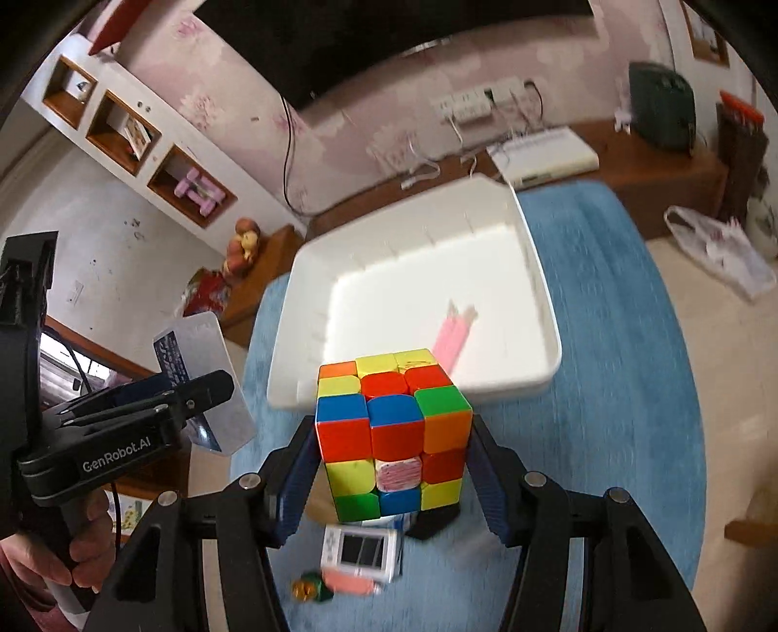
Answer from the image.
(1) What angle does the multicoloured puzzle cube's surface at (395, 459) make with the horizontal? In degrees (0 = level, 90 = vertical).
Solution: 55 degrees.
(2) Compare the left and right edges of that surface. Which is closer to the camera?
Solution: The left edge.
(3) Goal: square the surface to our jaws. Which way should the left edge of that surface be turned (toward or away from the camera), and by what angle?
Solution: Turn it away from the camera by 7 degrees.
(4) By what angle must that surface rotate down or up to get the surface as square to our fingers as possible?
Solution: Turn it up by 3 degrees.
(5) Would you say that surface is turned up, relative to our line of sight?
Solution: No.
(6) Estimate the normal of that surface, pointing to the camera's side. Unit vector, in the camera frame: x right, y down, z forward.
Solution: (0.11, 0.22, -0.97)
